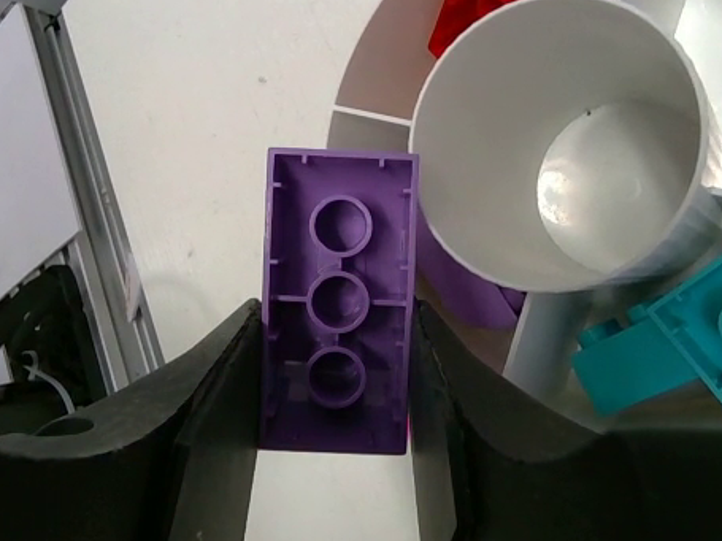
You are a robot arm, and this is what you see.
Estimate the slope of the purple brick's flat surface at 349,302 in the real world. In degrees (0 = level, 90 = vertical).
32°
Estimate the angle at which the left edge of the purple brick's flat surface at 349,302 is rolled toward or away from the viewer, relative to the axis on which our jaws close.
0°
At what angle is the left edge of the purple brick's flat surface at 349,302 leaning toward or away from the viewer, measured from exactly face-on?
1° away from the viewer
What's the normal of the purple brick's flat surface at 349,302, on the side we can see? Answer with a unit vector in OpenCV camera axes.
x=0.00, y=-0.02, z=-1.00
